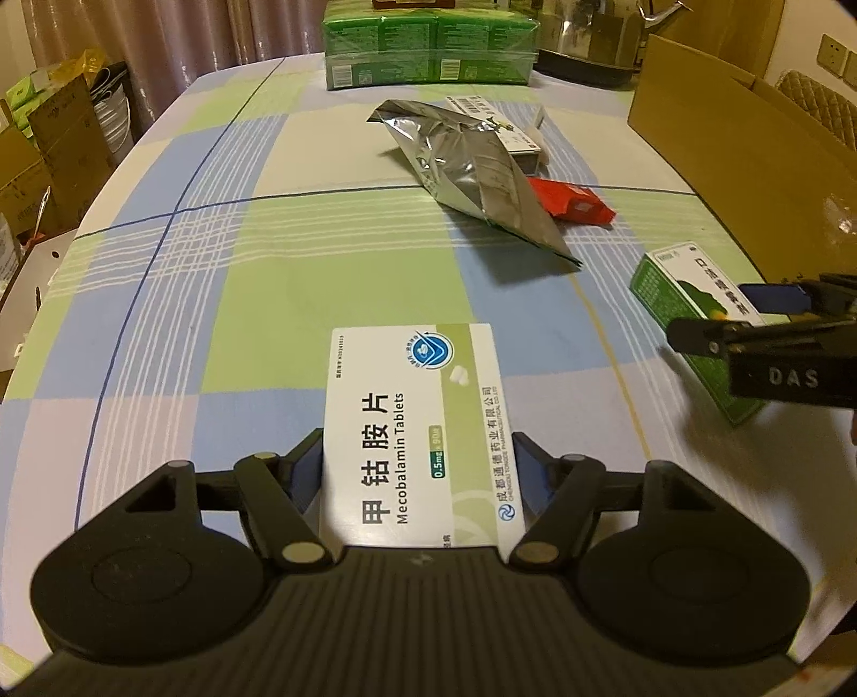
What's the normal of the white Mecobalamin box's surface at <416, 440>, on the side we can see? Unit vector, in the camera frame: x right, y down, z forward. [0.02, -0.58, -0.82]
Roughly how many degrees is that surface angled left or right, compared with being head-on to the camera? 0°.
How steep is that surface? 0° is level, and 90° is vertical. 2°.
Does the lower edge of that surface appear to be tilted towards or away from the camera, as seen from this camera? Towards.
